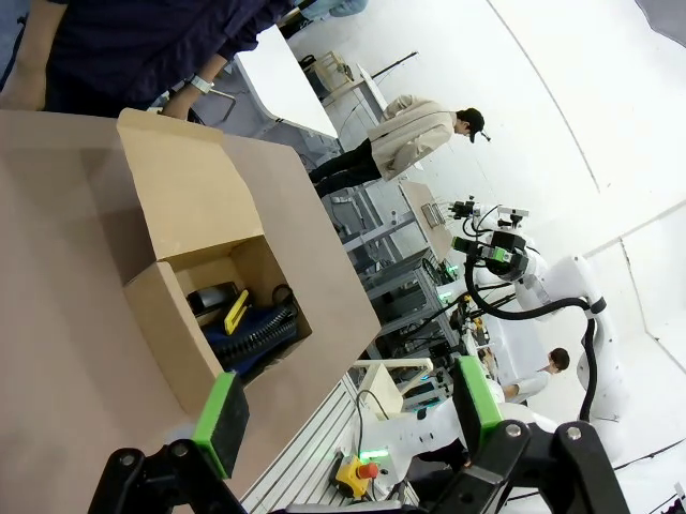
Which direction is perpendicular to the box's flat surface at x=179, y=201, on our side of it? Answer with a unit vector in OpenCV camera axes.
(0.86, -0.37, -0.35)
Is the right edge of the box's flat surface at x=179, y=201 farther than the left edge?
Yes
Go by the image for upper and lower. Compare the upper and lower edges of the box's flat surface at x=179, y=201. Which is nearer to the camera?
Lower
